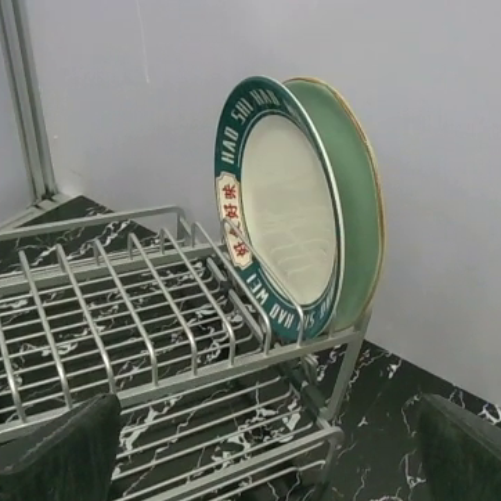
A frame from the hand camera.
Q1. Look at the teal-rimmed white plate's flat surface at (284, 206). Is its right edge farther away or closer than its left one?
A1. closer

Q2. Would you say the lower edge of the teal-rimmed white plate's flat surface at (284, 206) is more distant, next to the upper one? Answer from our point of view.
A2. yep

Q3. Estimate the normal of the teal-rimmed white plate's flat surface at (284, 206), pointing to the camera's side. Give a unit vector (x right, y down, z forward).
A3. [-0.87, 0.23, -0.42]

